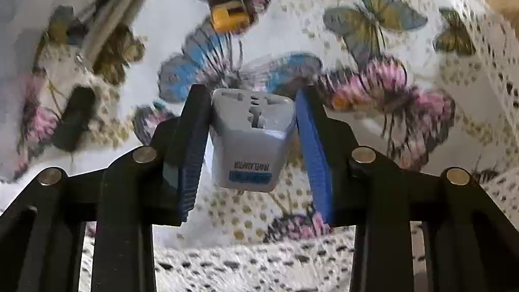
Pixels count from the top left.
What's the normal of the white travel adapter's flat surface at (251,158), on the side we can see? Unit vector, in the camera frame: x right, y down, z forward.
[-0.02, 0.70, -0.72]
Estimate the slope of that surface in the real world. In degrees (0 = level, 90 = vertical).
61 deg
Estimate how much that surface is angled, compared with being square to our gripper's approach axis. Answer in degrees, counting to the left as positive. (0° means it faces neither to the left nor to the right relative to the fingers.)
3
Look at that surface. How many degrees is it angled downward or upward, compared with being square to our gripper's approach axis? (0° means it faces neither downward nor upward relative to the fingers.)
down by 6 deg
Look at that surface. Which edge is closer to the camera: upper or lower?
upper
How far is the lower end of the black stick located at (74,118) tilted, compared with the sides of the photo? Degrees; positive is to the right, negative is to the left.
-24
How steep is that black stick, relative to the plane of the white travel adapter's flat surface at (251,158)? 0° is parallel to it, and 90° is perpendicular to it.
60 deg
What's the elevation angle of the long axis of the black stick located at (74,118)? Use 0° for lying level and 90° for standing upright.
1 deg
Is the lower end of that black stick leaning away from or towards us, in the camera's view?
towards
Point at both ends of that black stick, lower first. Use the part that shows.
(60,151) and (89,86)
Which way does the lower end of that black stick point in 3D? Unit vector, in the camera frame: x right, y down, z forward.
[-0.18, 0.94, -0.30]
